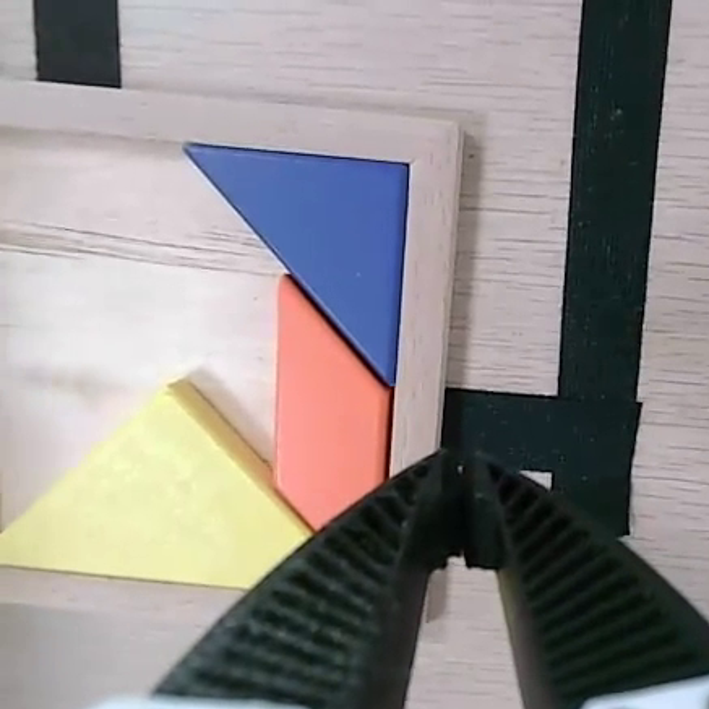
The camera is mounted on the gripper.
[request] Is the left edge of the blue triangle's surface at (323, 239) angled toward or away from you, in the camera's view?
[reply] away from me
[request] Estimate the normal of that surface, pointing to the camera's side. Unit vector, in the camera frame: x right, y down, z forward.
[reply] [-0.25, 0.16, -0.95]
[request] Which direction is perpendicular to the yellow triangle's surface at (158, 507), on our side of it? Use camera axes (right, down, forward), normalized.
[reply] [-0.25, 0.20, -0.95]
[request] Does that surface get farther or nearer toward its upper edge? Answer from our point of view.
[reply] nearer
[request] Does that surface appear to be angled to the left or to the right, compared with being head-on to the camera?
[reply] to the left
